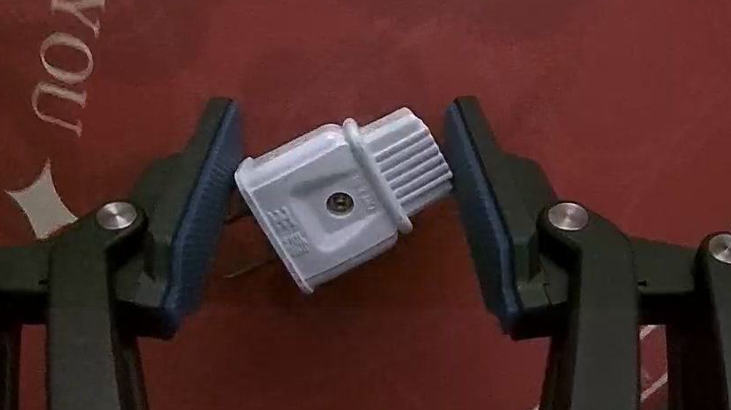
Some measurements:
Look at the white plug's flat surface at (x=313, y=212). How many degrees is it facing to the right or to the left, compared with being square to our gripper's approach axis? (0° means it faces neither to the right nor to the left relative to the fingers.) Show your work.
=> Normal (right, down, forward): (0.19, 0.12, -0.97)
Fingers: (-0.04, -0.63, 0.77)
Result: 10° to the right.
